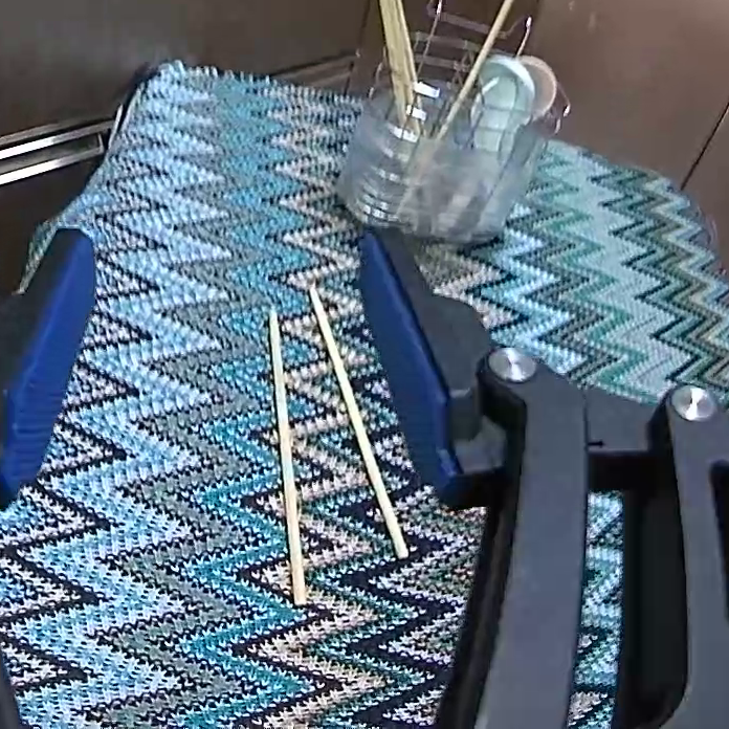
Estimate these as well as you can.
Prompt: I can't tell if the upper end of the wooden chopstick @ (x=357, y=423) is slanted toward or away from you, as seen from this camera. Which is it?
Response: away from me

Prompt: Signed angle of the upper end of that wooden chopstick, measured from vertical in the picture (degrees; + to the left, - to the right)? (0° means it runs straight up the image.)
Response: 19

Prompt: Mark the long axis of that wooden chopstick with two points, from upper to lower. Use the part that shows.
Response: (x=311, y=286) and (x=402, y=559)

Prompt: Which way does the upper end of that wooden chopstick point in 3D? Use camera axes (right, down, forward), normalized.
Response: [-0.31, -0.82, 0.48]

